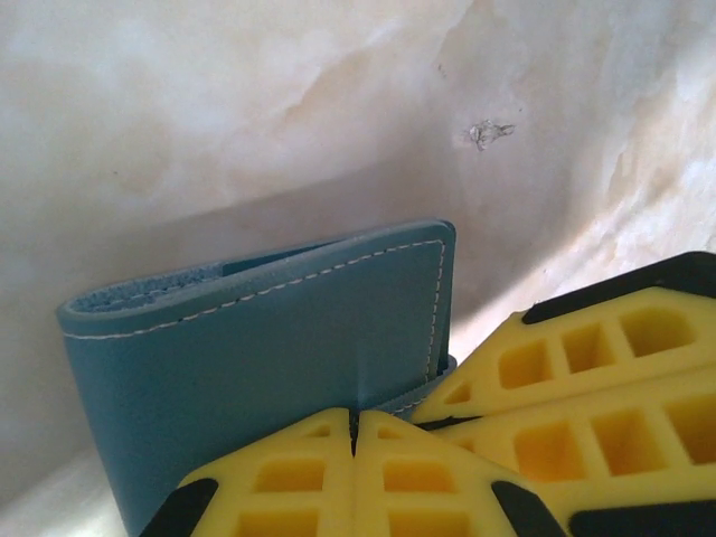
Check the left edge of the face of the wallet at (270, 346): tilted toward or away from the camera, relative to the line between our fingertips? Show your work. Normal (right, down, forward): x=0.57, y=0.31, z=-0.76
Line between the fingertips: x=1.00, y=0.01, z=0.01
Result: Toward.
